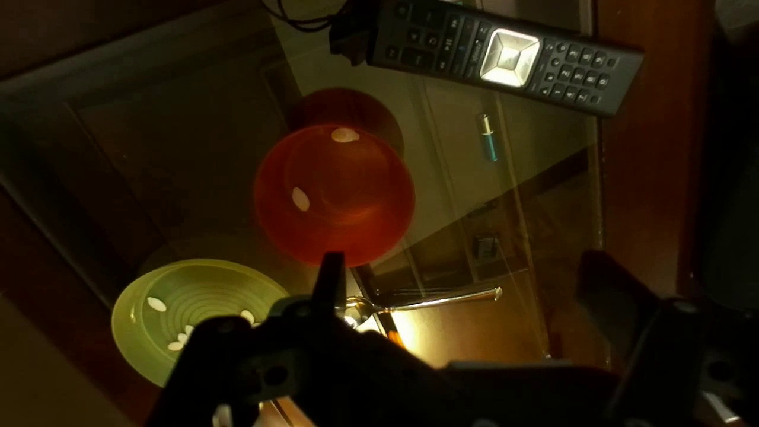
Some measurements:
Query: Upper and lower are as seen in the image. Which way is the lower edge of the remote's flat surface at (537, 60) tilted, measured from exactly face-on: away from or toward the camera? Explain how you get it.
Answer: Normal (right, down, forward): [0.01, 0.53, -0.85]
Result: away from the camera
